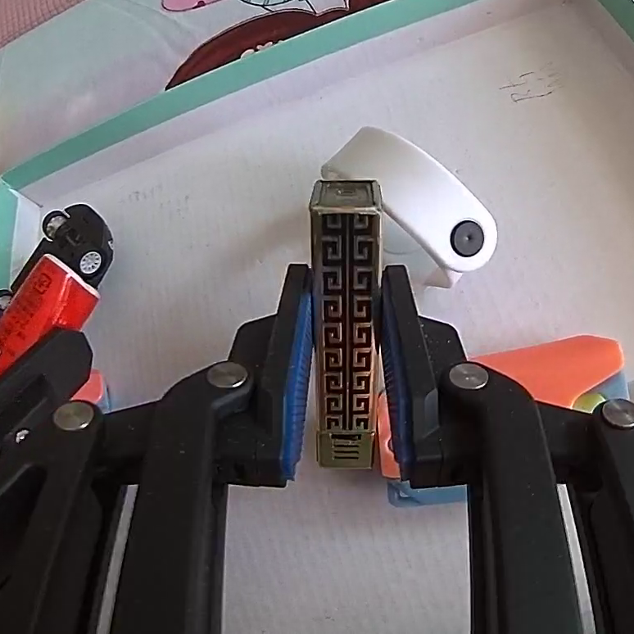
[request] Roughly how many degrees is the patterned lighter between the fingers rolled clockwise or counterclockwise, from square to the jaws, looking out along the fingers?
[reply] 0 degrees
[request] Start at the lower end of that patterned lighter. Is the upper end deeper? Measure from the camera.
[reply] no
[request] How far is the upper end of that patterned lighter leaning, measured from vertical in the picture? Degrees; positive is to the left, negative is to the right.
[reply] 0
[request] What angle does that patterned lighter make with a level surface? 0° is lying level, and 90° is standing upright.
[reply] 39 degrees
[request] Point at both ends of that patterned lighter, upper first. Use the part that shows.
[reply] (345, 181) and (343, 468)
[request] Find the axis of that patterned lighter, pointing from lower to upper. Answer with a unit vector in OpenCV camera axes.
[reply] x=-0.01, y=-0.90, z=-0.43
